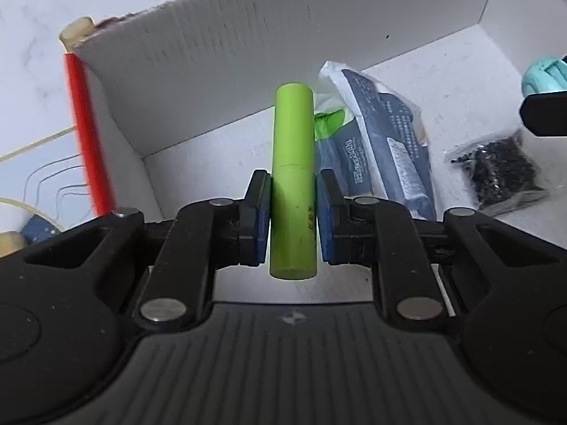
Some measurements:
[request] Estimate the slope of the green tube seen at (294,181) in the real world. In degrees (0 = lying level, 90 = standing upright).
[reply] 4 degrees.
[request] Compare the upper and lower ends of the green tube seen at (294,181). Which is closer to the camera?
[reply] The lower end.
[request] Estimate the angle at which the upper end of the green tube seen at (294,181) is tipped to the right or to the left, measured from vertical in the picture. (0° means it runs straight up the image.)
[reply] To the right by 1 degree.
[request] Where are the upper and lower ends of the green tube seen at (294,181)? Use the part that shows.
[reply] (296,83) and (292,279)
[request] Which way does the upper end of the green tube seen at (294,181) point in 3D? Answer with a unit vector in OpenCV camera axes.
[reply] (0.03, -0.92, 0.39)
